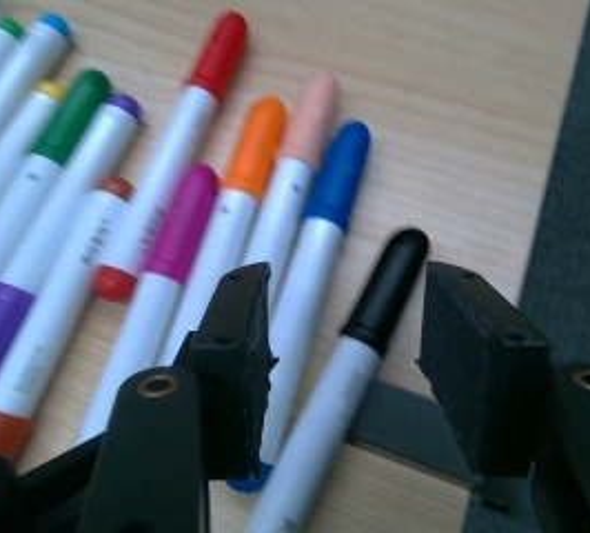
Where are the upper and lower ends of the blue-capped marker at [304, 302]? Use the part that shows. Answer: [350, 120] and [255, 495]
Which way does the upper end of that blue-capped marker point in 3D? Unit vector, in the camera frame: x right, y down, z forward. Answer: (0.25, -0.92, 0.31)
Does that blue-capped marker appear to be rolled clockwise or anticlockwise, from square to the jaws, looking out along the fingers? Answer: Clockwise.
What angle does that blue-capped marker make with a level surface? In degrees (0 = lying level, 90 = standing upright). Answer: 4°.
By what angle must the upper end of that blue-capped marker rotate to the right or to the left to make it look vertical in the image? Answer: Turn it left by 14°.
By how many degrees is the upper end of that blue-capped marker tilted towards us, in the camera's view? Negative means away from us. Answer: -16
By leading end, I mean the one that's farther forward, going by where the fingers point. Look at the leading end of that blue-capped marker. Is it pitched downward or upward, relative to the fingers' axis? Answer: Up.
